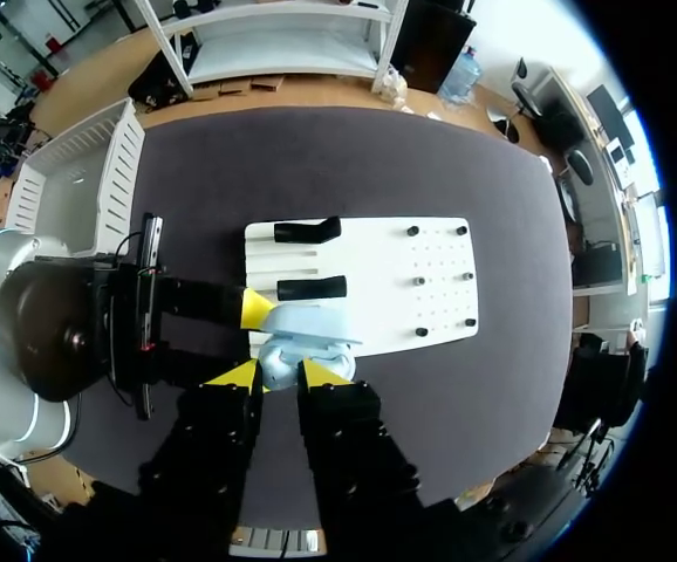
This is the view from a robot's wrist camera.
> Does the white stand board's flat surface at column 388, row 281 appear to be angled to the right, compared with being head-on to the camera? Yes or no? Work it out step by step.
Normal (right, down, forward): (0.17, -0.08, -0.98)
Result: yes
